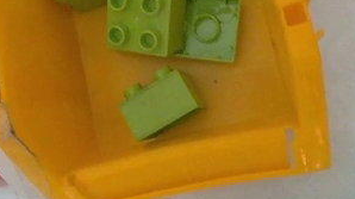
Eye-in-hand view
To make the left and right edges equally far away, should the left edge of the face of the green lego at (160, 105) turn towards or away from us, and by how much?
turn it 13 degrees towards us

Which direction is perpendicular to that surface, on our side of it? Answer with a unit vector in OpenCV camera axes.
[-0.19, -0.02, -0.98]

